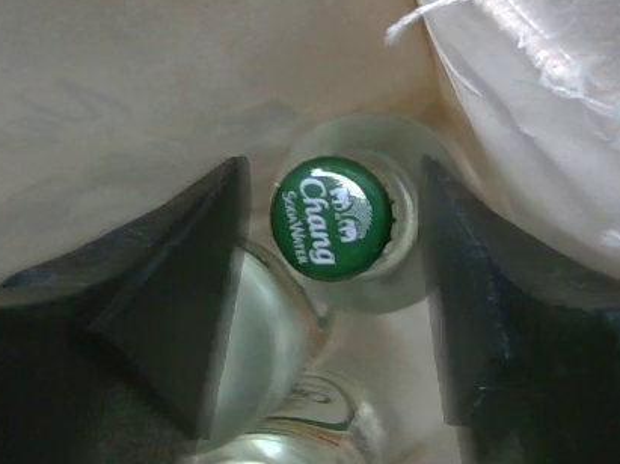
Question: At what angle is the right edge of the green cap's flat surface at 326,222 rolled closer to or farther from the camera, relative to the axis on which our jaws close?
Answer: 6° closer to the camera

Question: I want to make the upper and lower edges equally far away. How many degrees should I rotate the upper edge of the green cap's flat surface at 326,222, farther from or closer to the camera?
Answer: Turn it 7° farther from the camera

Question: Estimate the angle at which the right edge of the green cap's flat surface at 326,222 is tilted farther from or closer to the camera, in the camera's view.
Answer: 10° closer to the camera

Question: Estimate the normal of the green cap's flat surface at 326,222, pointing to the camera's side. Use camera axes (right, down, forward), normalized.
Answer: [-0.19, 0.13, -0.97]

